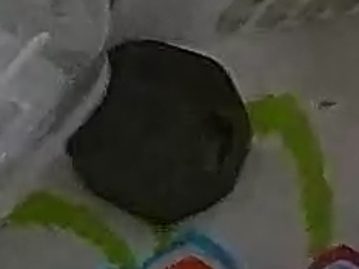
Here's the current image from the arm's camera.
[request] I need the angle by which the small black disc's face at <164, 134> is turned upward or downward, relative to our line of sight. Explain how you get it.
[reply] Normal (right, down, forward): [0.31, -0.24, -0.92]
Result: Upward by 15°.
